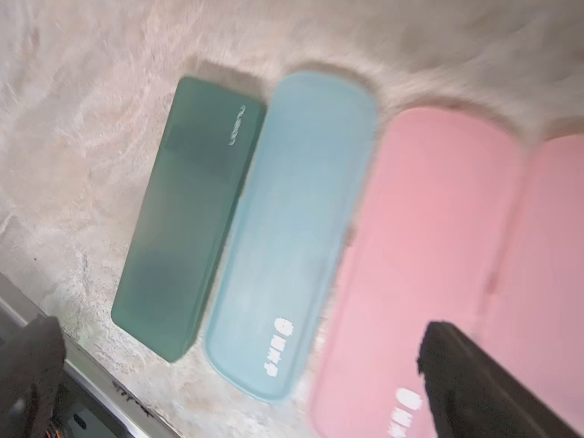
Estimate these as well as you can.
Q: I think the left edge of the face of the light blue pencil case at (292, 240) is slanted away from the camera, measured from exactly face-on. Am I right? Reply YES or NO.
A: YES
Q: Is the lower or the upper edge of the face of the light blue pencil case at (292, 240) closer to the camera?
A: Upper
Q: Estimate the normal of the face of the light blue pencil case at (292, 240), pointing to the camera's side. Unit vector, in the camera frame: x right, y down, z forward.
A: x=-0.28, y=0.17, z=-0.95
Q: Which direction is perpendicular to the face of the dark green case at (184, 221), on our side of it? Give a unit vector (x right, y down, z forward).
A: x=-0.24, y=0.13, z=-0.96
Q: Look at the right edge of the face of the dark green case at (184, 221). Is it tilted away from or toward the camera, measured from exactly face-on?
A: Toward
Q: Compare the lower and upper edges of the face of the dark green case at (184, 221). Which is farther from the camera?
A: Lower
